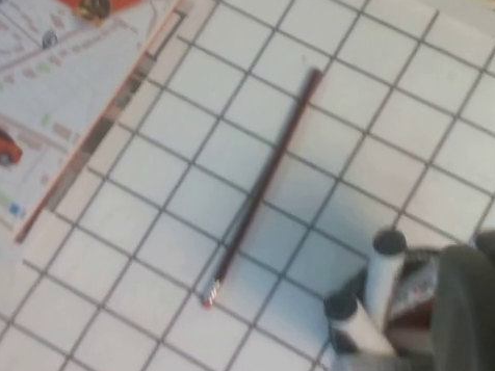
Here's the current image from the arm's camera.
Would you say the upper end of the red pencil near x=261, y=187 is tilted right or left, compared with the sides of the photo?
right
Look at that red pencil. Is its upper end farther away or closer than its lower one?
farther away
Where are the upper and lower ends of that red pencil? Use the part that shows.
x=318, y=69 and x=205, y=306
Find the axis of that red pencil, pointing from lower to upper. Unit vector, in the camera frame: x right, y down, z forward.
[0.43, -0.89, 0.15]
